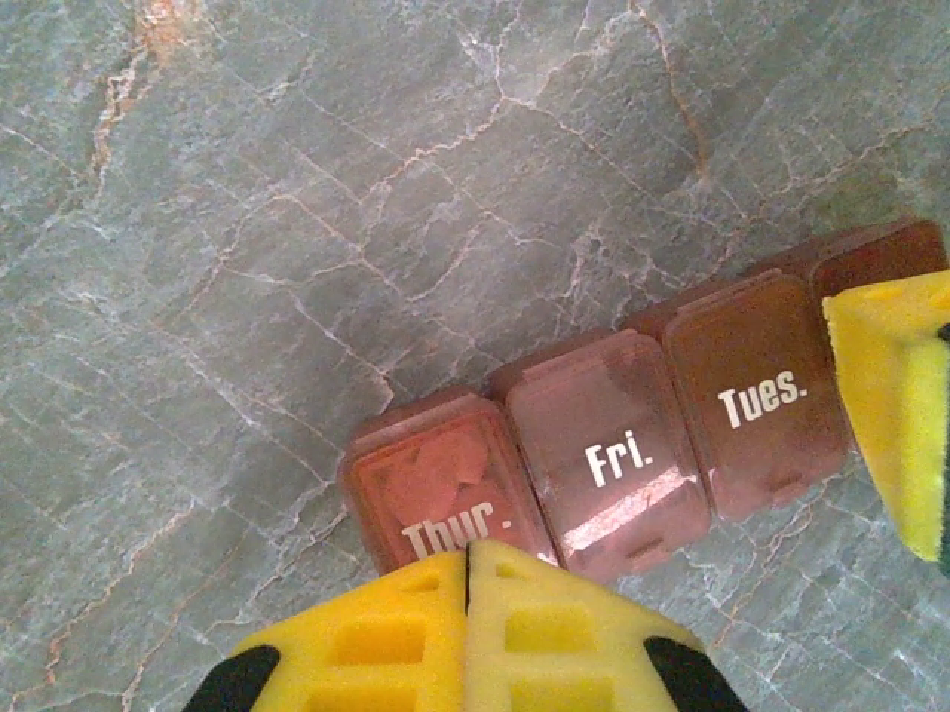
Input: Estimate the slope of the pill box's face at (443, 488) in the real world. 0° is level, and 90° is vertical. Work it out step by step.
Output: Normal (right, down, forward): (0.12, 0.10, -0.99)
Up: (0.19, 0.11, -0.98)
Result: 4°
